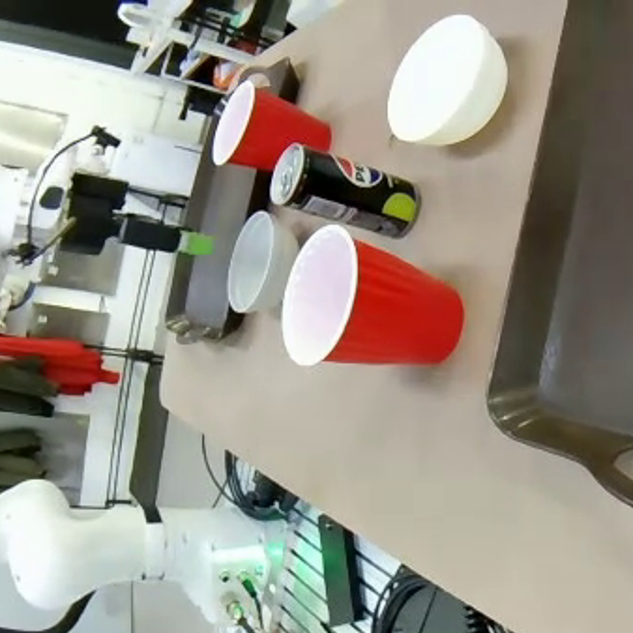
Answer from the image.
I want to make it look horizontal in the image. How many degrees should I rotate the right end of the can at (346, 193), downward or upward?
turn it upward by 18 degrees
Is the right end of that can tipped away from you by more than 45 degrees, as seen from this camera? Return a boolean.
false
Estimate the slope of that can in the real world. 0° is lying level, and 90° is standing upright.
89 degrees
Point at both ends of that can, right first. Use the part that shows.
(416, 216) and (274, 171)
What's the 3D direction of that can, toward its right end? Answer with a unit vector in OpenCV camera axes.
(0.87, 0.18, 0.47)
